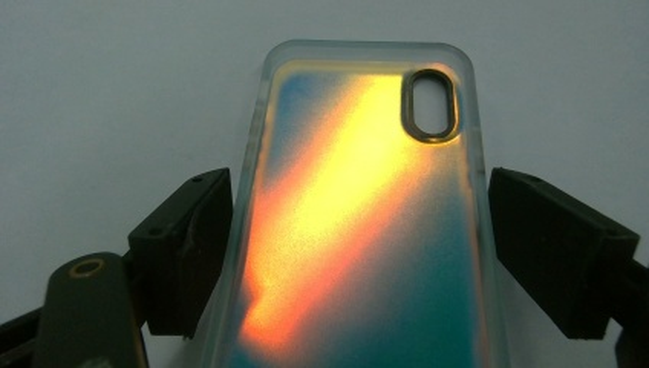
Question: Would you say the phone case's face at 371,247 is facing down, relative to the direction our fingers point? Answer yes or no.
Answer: No.

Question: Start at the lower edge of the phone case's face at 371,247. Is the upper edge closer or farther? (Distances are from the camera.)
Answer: Farther.

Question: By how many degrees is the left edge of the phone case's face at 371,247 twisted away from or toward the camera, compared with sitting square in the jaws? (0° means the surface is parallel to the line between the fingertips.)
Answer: 3° away from the camera.

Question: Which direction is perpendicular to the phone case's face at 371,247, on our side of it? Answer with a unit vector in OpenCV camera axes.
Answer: x=-0.06, y=-0.38, z=-0.92

